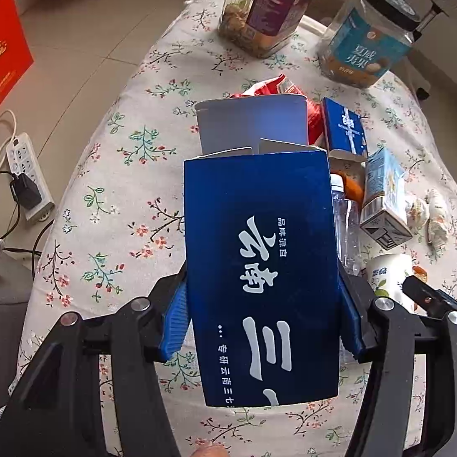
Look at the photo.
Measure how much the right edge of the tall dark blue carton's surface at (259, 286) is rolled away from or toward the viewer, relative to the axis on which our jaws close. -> Toward by 1°.
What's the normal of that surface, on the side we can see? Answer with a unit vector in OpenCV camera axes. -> x=-0.14, y=-0.02, z=-0.99
